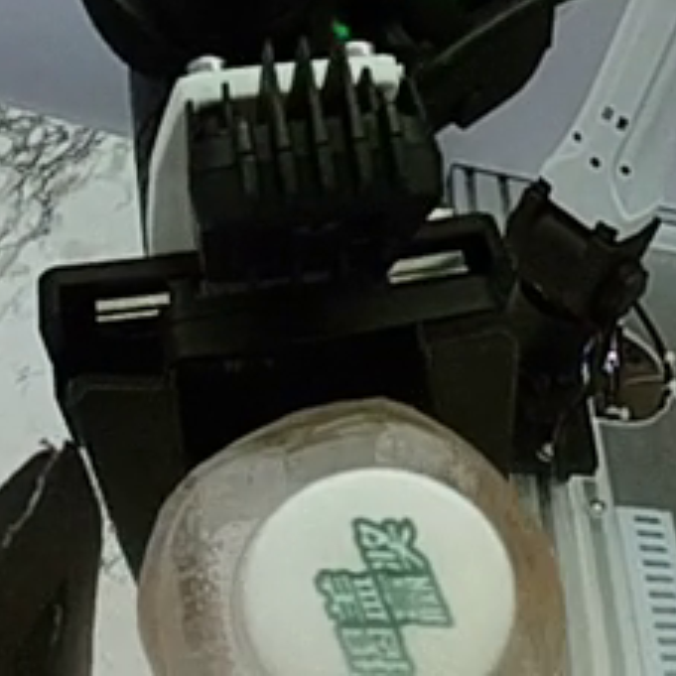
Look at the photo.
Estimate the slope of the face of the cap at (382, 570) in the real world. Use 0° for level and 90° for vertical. 28 deg
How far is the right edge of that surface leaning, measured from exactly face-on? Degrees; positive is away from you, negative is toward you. 6
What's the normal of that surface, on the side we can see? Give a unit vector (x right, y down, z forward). (0.07, -0.28, -0.96)
